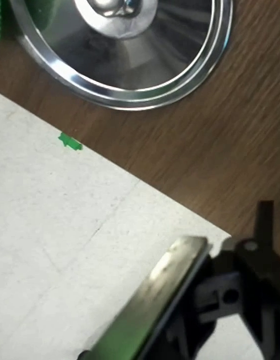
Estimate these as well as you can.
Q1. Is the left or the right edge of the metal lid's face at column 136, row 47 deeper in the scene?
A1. The left edge.

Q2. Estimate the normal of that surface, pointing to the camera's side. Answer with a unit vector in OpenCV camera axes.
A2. [-0.34, 0.41, -0.85]

